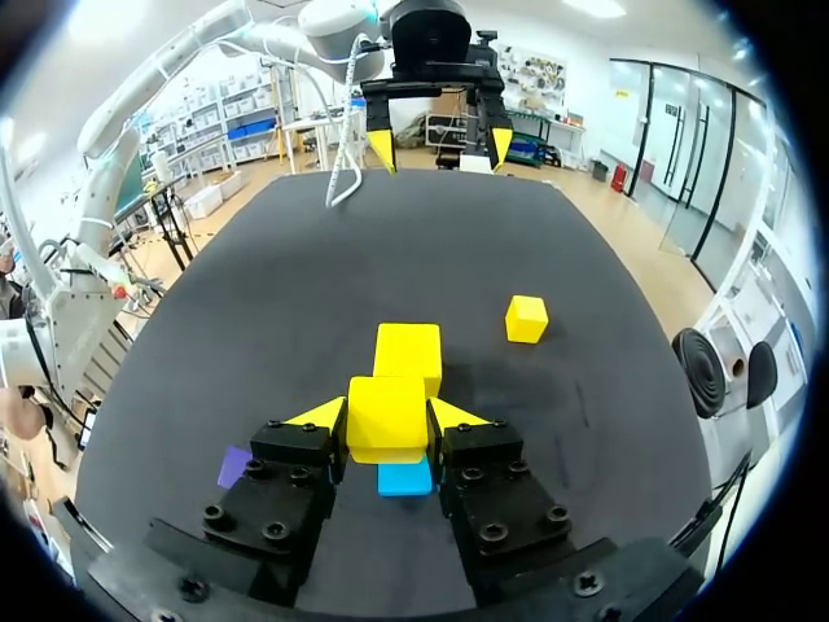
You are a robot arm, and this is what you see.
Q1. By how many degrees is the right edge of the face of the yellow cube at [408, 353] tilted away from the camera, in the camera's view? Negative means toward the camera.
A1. 0

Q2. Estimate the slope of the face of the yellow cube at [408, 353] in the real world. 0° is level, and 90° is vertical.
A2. 5 degrees.

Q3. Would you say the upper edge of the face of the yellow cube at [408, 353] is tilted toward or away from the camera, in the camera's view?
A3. Away.

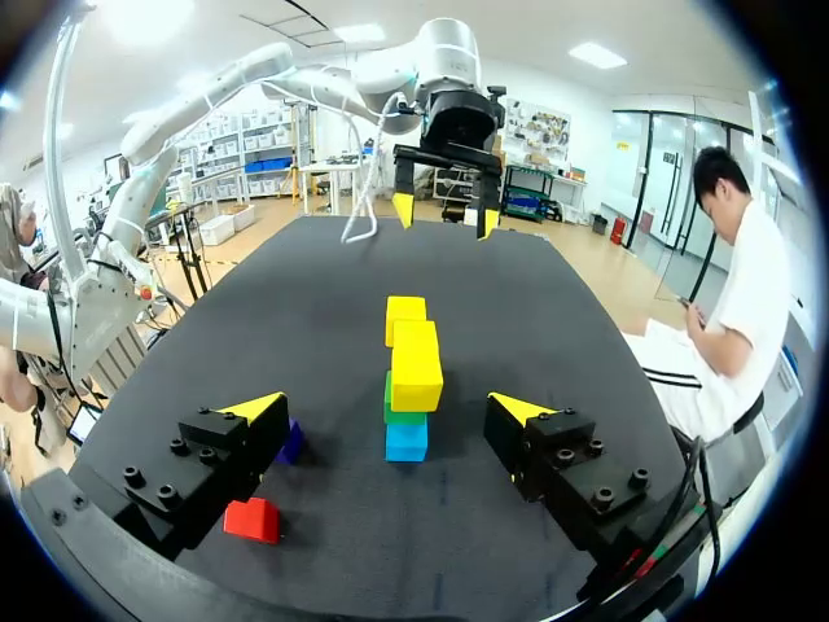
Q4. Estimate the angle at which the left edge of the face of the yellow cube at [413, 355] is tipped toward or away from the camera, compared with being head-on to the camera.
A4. 7 degrees toward.

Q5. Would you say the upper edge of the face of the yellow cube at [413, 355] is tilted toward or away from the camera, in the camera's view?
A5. Away.

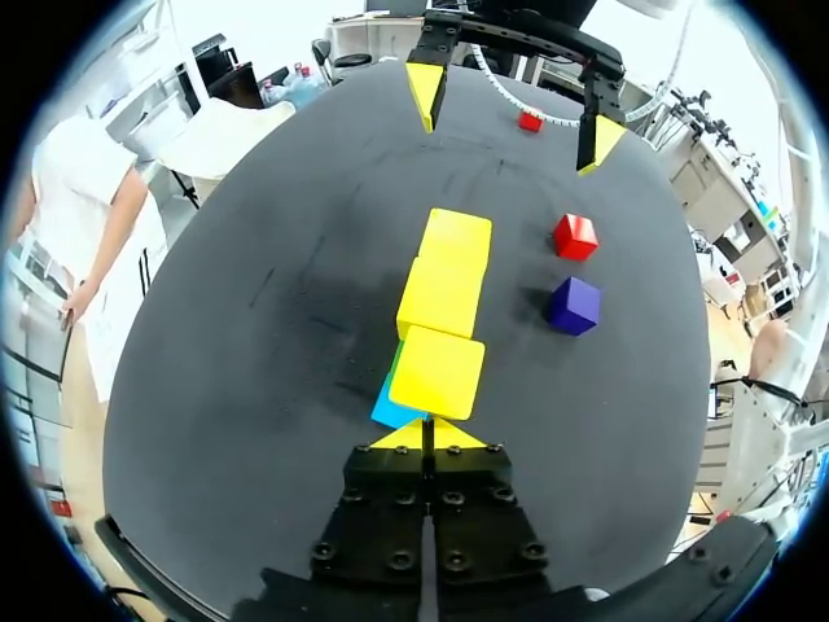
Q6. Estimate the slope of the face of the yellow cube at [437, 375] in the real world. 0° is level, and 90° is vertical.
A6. 1 degree.

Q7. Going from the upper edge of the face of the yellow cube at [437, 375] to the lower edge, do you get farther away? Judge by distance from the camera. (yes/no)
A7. No.

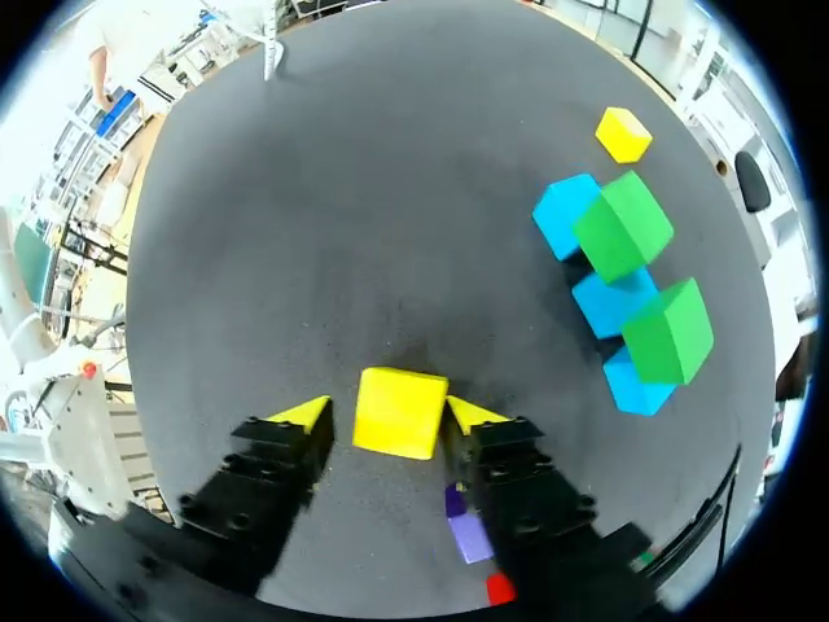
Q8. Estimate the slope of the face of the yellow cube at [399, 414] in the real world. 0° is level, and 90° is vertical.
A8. 1 degree.

